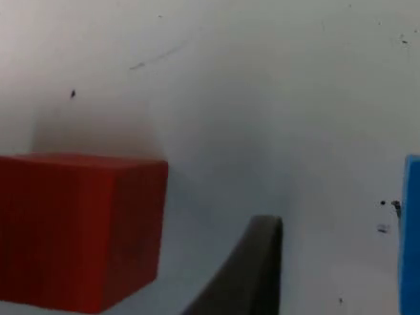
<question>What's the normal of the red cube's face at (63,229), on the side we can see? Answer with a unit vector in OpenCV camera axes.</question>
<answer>x=-0.29, y=-0.02, z=-0.96</answer>
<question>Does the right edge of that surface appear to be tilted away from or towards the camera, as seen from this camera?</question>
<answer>Towards the camera</answer>
